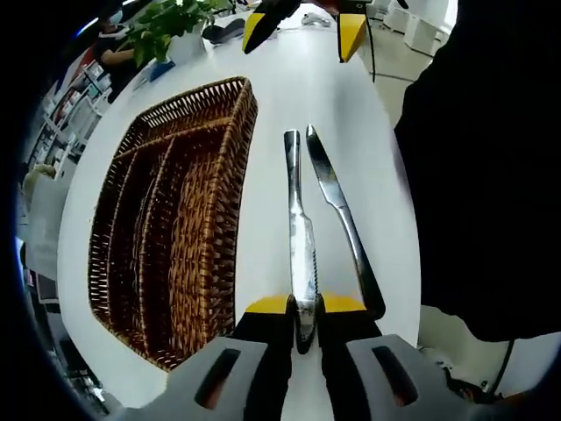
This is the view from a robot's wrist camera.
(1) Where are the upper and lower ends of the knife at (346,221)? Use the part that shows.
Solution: (304,127) and (379,318)
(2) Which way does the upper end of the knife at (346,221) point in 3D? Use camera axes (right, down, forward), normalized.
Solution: [-0.26, -0.89, 0.36]
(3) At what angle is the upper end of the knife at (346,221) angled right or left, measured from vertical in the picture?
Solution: left by 21 degrees
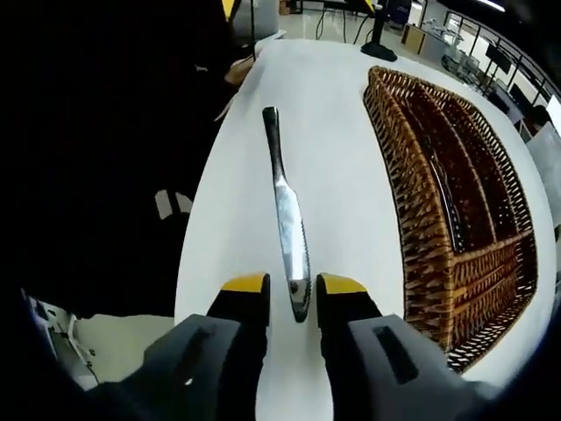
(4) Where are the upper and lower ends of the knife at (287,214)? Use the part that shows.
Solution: (268,107) and (307,321)
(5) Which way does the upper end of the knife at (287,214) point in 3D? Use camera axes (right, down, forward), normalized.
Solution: [-0.15, -0.90, 0.40]
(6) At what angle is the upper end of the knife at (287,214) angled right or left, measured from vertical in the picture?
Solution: left by 10 degrees
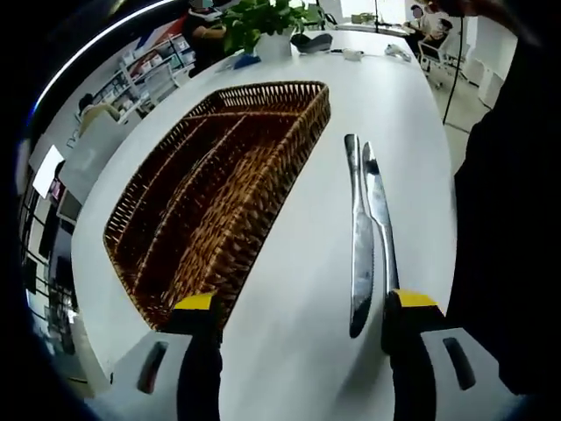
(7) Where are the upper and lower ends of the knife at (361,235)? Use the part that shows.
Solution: (350,134) and (358,337)
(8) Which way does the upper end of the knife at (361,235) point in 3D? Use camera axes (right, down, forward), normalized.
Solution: [0.14, -0.87, 0.47]
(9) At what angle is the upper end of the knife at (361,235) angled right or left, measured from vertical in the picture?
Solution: left by 2 degrees
